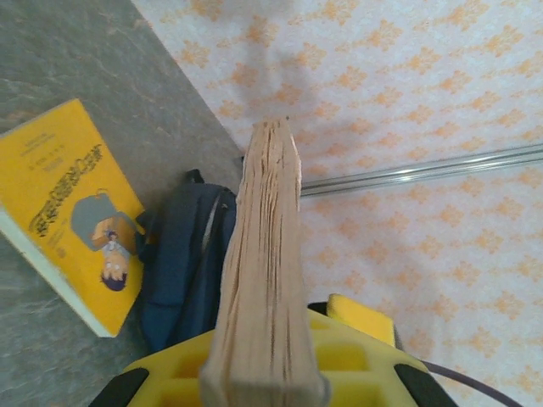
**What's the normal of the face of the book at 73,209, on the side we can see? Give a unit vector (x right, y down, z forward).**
[0.96, -0.15, -0.24]

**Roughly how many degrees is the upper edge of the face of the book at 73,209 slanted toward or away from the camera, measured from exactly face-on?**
12° away from the camera

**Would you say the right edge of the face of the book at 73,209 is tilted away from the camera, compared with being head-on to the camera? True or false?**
true

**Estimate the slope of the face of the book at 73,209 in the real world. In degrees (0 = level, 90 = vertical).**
3°

